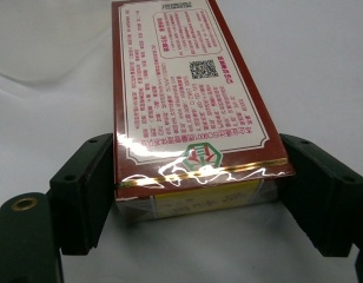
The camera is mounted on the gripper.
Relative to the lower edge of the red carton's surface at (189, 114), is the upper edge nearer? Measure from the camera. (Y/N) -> N
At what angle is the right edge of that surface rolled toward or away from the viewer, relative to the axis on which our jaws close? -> Toward by 2°.
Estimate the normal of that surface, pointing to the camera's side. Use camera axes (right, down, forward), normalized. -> x=0.00, y=-0.54, z=-0.84
